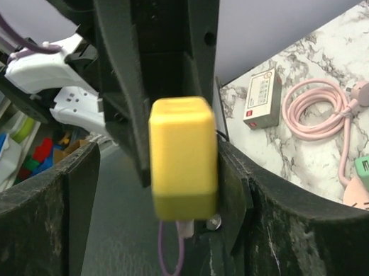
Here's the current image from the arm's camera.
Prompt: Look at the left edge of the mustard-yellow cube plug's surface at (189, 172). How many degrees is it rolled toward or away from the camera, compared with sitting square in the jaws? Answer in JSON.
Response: {"direction": "away", "degrees": 8}

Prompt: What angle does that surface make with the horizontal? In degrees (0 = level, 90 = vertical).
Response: 63 deg

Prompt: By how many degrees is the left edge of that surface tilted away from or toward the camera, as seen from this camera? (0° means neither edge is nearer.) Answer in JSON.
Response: {"direction": "away", "degrees": 4}

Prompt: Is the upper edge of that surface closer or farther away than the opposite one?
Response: Closer

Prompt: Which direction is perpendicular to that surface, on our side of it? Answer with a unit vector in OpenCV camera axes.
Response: (-0.08, 0.26, -0.96)

